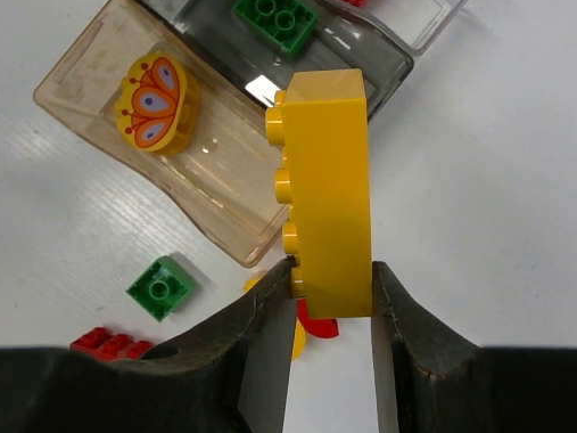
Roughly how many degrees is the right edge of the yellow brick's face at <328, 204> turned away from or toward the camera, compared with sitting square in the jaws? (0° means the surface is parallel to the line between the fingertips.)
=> away by 4°
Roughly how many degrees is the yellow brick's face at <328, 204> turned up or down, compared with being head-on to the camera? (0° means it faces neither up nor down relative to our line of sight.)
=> down by 31°
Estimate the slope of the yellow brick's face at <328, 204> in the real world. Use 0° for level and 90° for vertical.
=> 30°
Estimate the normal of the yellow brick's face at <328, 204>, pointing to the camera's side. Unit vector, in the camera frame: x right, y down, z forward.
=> [-0.05, 0.54, -0.84]
